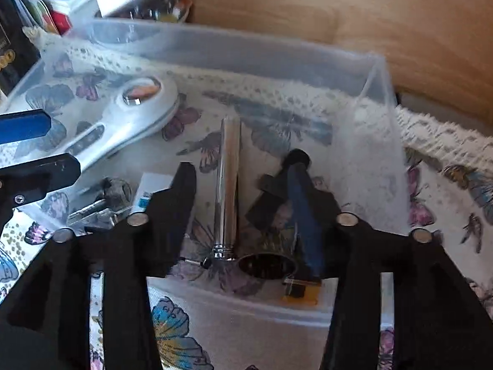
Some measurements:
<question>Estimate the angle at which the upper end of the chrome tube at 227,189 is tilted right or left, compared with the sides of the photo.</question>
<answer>Right by 3 degrees</answer>
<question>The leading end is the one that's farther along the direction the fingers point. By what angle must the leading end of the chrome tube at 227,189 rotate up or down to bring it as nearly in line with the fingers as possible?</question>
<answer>Turn it down by 31 degrees</answer>
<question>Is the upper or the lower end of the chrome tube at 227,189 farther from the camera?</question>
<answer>Upper</answer>
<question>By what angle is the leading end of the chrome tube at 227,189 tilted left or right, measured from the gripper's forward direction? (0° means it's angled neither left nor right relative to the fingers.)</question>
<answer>Right by 1 degree</answer>
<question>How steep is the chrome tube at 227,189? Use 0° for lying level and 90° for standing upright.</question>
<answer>4 degrees</answer>
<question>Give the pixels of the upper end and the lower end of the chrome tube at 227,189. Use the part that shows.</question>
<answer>231,117 and 223,261</answer>
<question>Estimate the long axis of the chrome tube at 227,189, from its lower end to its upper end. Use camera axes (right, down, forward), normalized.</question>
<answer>x=0.01, y=-0.89, z=0.45</answer>
